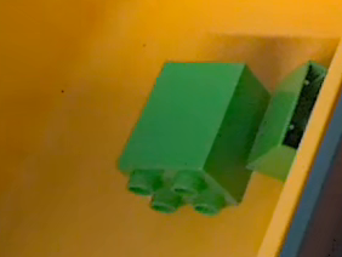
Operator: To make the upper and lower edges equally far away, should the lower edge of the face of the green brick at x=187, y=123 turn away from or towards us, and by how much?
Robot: turn it away from us by 31°
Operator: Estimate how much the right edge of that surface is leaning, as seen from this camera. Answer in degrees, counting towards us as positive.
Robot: 31
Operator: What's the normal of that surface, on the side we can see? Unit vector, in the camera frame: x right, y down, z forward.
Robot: (-0.47, -0.45, -0.76)
